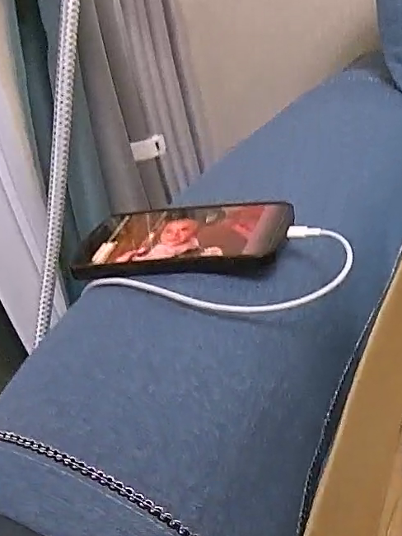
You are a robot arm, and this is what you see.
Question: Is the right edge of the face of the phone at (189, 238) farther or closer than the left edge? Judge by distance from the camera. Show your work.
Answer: Normal (right, down, forward): (-0.22, -0.83, -0.52)
Result: Closer

